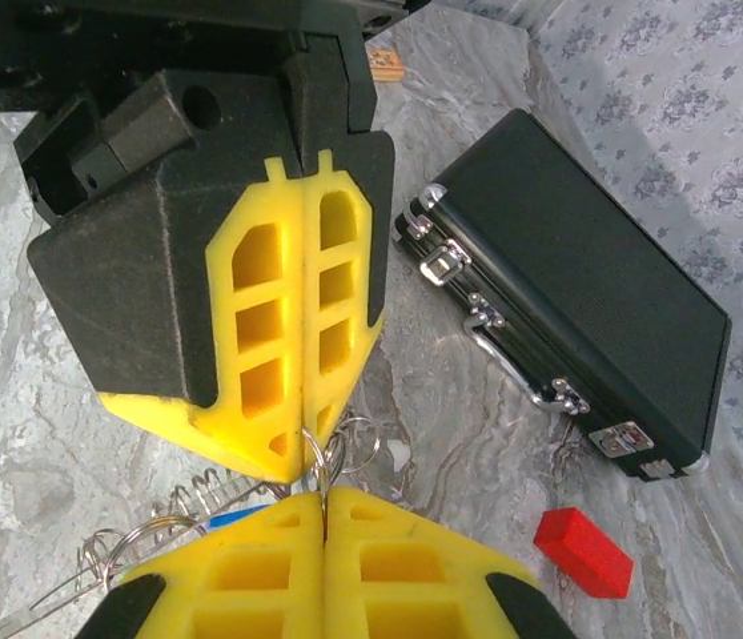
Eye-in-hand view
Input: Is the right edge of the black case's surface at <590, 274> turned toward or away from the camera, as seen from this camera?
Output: Away from the camera
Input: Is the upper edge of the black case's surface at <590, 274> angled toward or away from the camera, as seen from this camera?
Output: Away from the camera
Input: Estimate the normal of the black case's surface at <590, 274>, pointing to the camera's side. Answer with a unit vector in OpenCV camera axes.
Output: x=0.48, y=-0.42, z=-0.77
